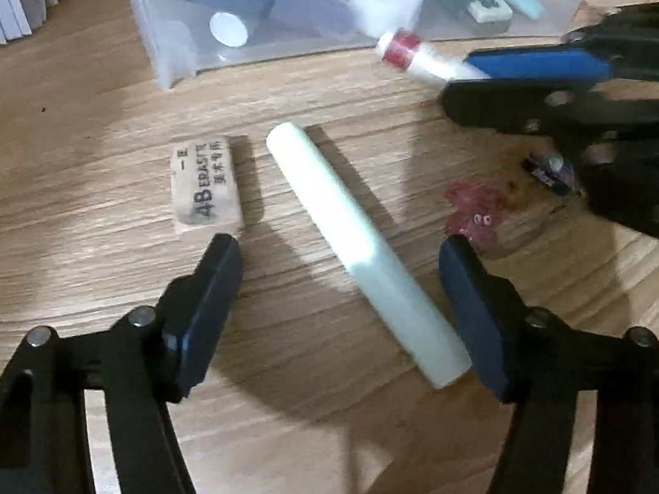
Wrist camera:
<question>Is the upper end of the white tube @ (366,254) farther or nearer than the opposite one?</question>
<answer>farther</answer>
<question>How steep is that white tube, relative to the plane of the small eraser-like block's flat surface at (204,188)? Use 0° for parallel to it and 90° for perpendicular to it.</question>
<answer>0°</answer>
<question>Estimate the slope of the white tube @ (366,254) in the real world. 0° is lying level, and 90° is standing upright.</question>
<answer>0°</answer>
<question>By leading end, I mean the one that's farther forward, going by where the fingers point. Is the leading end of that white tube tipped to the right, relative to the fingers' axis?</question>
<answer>no</answer>
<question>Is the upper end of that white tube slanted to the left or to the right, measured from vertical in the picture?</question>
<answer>left</answer>
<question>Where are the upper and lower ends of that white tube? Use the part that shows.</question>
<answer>(279,124) and (456,379)</answer>
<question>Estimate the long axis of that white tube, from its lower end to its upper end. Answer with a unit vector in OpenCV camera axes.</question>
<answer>(-0.51, -0.80, 0.31)</answer>
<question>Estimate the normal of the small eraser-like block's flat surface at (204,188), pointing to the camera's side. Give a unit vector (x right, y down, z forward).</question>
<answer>(0.03, -0.38, -0.92)</answer>
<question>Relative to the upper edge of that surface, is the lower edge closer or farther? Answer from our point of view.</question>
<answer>closer</answer>
